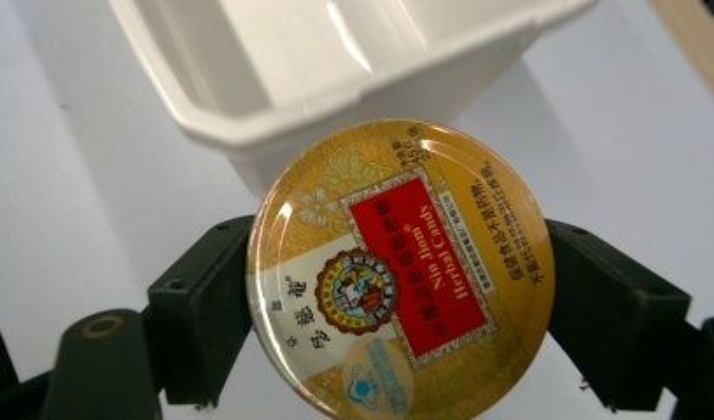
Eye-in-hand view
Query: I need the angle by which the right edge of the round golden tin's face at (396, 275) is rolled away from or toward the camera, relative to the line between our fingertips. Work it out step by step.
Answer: Normal (right, down, forward): (0.07, -0.13, -0.99)
Line between the fingertips: (1.00, 0.01, 0.01)
Result: Away by 4 degrees
